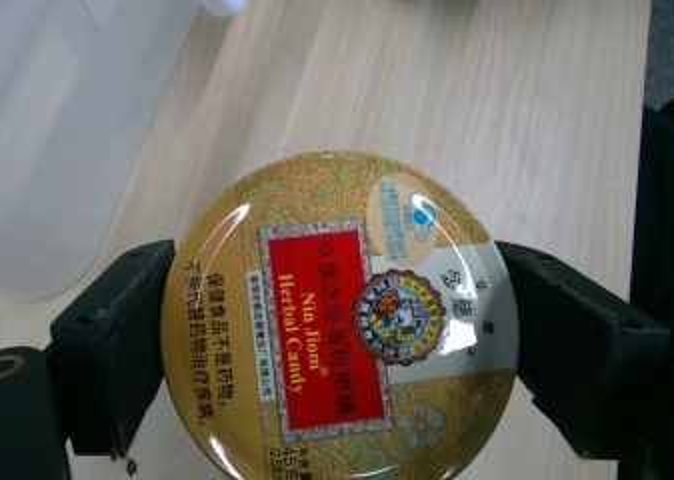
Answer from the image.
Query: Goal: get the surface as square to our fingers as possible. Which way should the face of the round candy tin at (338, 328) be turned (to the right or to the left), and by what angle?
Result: turn it left by 1°
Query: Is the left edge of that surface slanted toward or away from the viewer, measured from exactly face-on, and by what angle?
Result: toward by 7°
